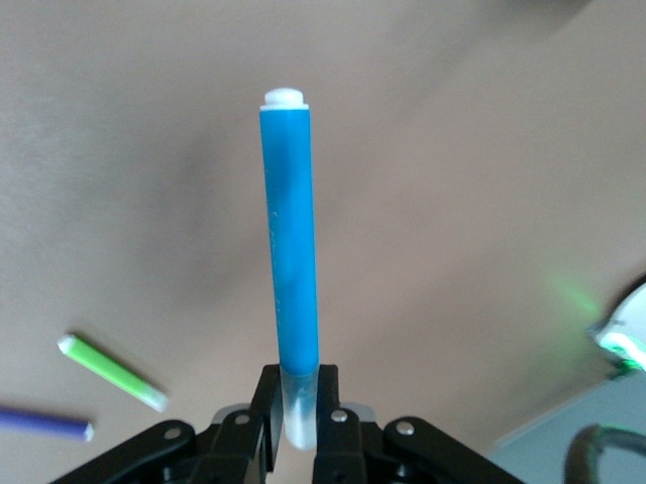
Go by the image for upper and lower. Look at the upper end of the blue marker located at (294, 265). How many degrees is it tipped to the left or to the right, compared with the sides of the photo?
4° left.

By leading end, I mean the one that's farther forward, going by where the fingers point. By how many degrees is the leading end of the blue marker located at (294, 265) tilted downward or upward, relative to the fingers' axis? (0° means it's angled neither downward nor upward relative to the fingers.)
75° down.

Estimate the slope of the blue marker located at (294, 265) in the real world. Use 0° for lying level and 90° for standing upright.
15°.

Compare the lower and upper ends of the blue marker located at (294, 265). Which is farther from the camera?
Lower.

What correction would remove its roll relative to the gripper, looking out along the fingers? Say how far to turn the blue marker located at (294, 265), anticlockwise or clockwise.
Turn it 1° clockwise.

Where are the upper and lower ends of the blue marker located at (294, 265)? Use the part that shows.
(284, 88) and (306, 449)

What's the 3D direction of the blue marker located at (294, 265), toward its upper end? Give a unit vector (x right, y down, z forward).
[-0.03, -0.93, -0.36]

